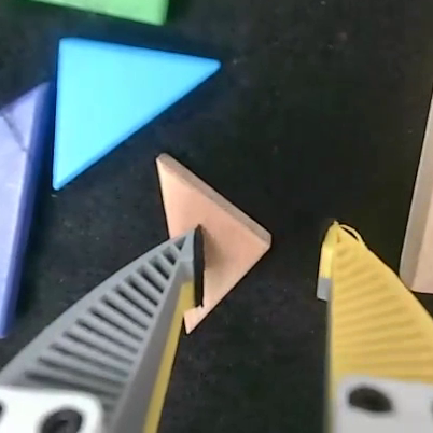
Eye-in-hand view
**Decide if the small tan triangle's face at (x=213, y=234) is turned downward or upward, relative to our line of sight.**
Down.

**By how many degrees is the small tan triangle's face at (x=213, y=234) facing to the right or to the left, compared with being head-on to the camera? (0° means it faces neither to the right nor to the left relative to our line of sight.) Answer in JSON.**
{"direction": "left", "degrees": 5}

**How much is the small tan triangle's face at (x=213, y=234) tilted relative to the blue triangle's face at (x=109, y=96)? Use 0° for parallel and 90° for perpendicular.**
7°.

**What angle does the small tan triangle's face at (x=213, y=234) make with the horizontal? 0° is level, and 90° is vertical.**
8°.

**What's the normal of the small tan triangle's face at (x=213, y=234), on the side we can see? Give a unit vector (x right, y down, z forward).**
[-0.07, 0.47, -0.88]

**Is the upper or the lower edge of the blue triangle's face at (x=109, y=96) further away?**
Lower.

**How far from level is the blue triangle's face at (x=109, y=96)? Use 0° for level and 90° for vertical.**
1°.

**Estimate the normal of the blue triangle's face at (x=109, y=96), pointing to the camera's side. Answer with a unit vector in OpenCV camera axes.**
[0.03, 0.39, -0.92]

